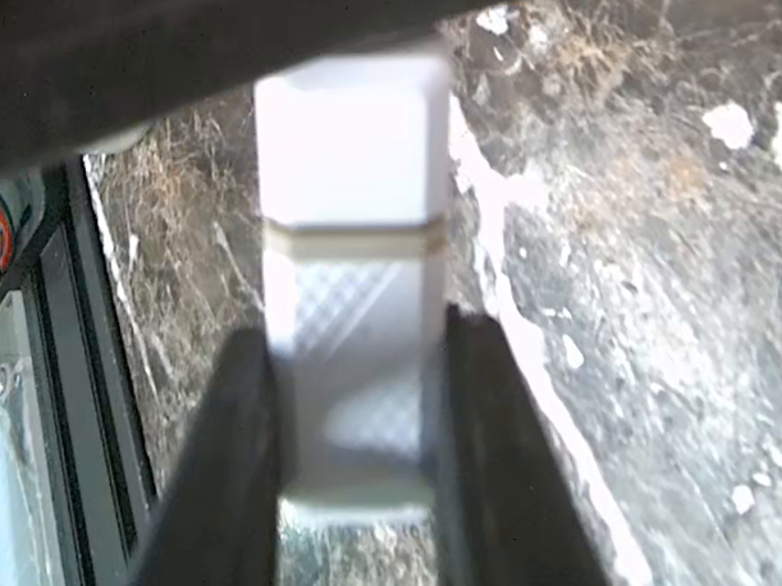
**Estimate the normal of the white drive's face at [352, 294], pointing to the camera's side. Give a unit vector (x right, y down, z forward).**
x=0.03, y=0.63, z=-0.77

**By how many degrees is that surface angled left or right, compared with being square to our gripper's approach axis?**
0°

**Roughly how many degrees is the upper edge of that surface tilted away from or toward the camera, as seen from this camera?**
Toward by 39°

